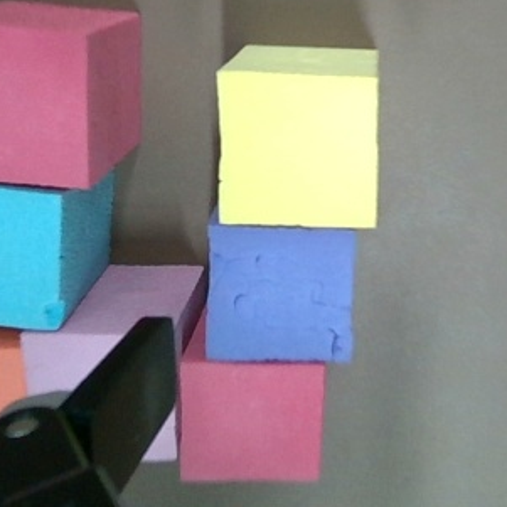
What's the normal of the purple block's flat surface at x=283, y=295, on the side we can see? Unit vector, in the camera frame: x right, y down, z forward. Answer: (-0.13, 0.33, -0.94)
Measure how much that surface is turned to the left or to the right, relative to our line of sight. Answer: 5 degrees left
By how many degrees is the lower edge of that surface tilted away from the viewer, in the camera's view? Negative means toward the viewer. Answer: 23
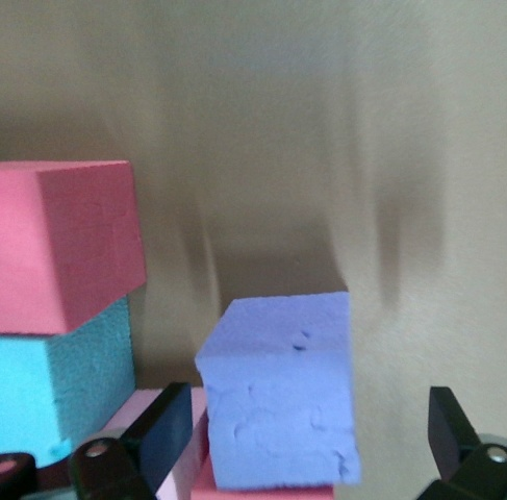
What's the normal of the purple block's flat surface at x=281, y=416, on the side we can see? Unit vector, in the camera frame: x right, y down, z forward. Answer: (-0.21, 0.27, -0.94)
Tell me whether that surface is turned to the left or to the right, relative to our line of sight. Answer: left
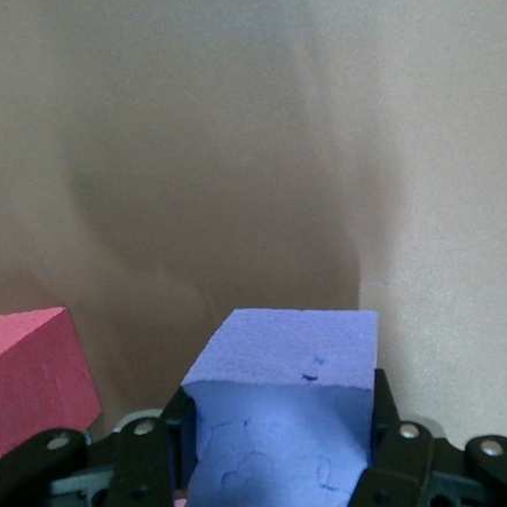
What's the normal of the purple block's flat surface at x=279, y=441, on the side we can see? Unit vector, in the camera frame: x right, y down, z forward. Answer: (-0.26, 0.08, -0.96)
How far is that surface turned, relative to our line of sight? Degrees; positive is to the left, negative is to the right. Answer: 13
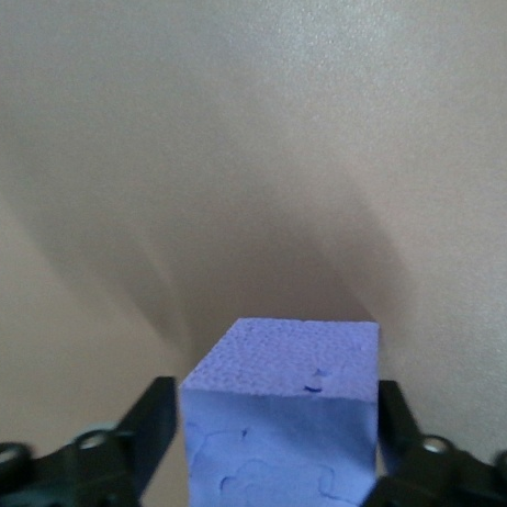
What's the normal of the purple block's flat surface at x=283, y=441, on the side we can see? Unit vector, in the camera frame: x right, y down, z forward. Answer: (-0.26, 0.22, -0.94)
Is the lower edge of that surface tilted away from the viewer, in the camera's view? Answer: yes
